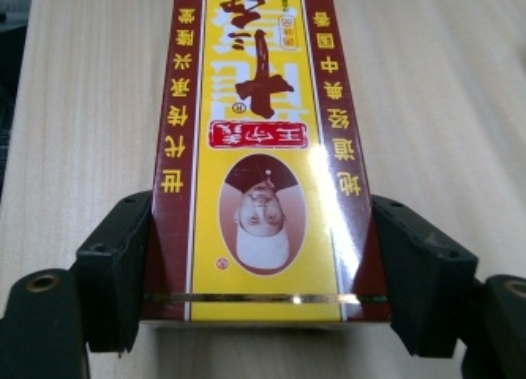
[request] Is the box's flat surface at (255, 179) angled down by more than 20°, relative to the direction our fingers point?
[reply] no
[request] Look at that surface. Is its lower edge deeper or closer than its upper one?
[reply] closer
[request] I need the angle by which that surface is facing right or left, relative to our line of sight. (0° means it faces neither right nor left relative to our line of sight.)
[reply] 6° right
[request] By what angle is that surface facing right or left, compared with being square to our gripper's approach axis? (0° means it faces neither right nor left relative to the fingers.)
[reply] 0°
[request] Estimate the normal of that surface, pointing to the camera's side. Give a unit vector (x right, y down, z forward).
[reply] [0.11, -0.42, -0.90]
